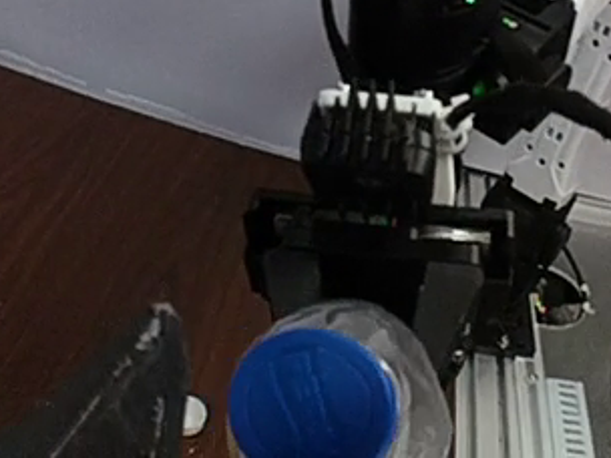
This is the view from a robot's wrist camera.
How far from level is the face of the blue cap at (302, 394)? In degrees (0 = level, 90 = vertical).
44 deg.
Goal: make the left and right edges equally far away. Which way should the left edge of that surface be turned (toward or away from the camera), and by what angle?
Turn it 17 deg toward the camera.
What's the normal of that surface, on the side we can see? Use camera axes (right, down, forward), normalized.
[-0.29, -0.22, -0.93]
